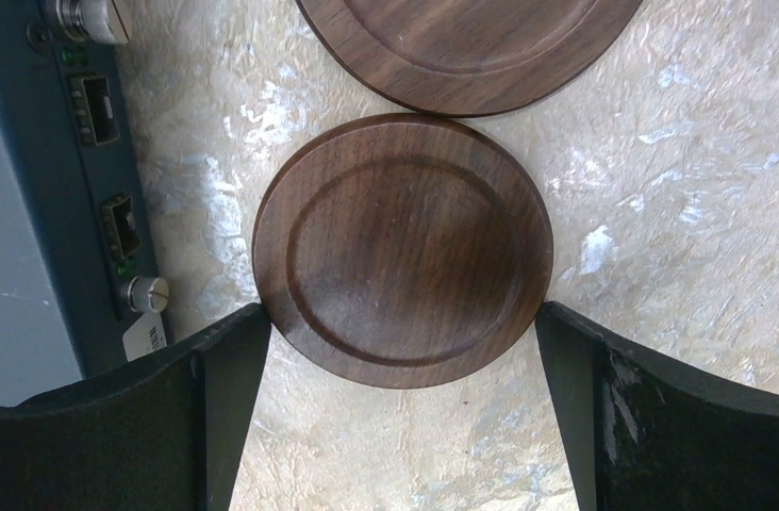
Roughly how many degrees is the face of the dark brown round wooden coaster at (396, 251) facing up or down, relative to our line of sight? 24° down
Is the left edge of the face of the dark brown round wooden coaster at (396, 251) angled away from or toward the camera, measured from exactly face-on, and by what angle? 2° away
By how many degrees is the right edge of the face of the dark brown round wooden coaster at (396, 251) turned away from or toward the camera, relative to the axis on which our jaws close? 0°
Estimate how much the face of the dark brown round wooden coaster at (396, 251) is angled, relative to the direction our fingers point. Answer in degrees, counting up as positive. 26
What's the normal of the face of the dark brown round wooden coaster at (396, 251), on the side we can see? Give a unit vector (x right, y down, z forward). x=-0.04, y=0.41, z=-0.91
